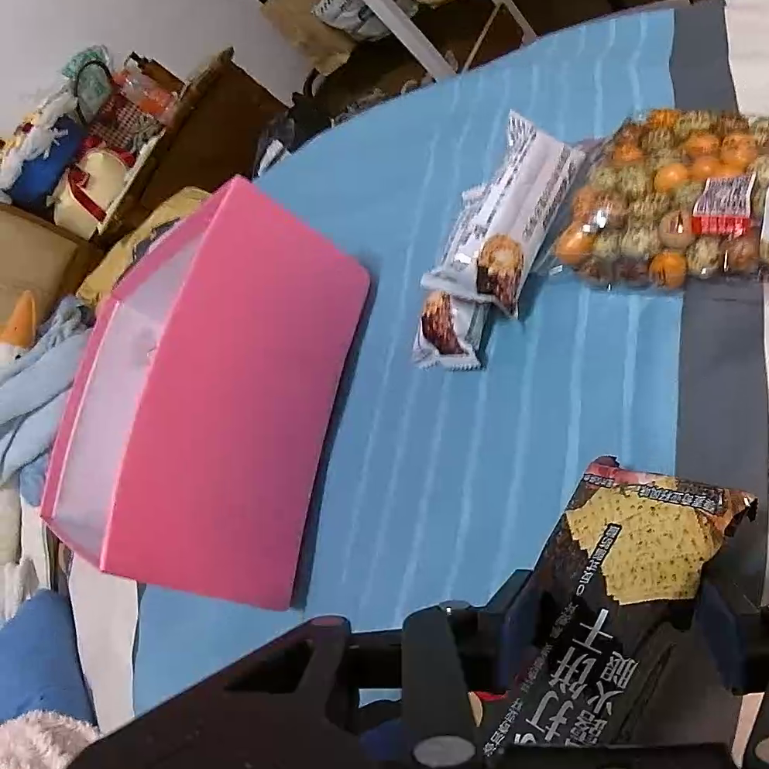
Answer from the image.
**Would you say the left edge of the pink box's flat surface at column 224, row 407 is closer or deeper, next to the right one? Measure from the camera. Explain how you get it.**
Normal (right, down, forward): [0.67, -0.06, -0.74]
Result: closer

